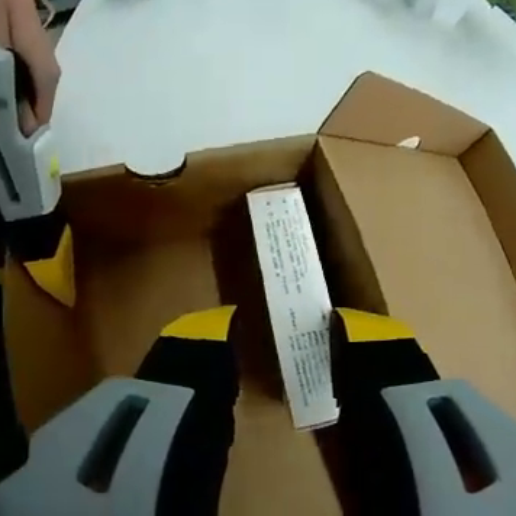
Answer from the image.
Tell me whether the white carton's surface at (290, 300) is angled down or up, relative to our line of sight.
Up
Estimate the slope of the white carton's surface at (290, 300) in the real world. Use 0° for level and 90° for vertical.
3 deg
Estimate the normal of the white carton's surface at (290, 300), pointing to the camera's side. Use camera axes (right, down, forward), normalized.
[0.03, -0.28, -0.96]
